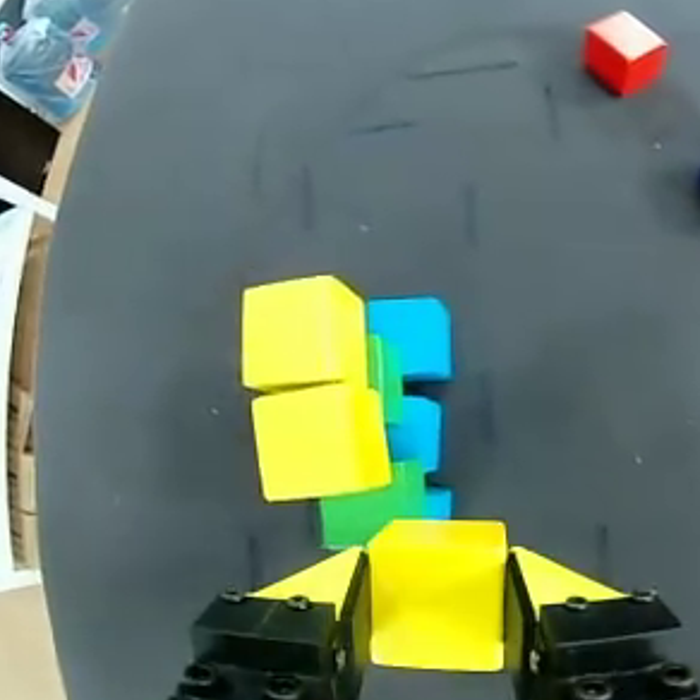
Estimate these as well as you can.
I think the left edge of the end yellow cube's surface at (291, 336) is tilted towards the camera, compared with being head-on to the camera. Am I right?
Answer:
no
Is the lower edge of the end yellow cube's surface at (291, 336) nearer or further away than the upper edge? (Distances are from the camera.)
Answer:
nearer
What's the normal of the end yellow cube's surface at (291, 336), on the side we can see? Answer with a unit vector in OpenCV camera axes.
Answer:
x=-0.31, y=-0.17, z=-0.93
